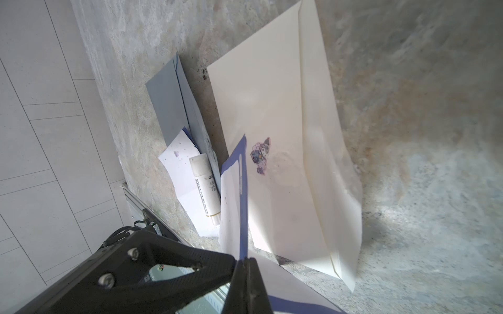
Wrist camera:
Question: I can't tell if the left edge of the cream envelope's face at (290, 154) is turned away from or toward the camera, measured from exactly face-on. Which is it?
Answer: away

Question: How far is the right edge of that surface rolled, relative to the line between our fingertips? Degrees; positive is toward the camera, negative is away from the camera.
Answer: 43

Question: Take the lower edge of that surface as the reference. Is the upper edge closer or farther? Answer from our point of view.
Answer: closer

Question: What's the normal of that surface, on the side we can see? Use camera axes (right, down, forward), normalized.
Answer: [-0.64, 0.28, -0.72]

